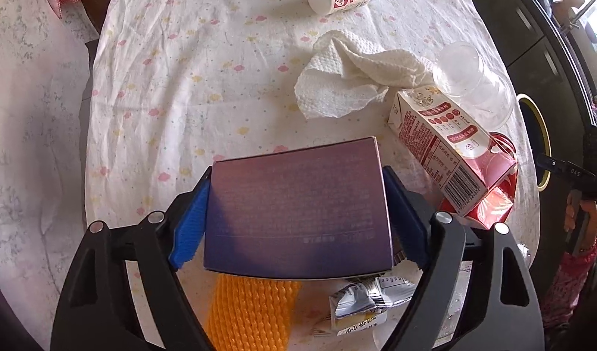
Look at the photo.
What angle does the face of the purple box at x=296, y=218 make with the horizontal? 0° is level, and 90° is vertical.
26°
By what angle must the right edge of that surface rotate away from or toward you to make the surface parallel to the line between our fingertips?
turn it 15° away from me
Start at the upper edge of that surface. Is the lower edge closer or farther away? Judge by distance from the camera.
closer
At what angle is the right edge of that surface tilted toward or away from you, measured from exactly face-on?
15° toward me
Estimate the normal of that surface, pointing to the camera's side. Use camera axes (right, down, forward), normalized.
(-0.24, -0.33, -0.91)
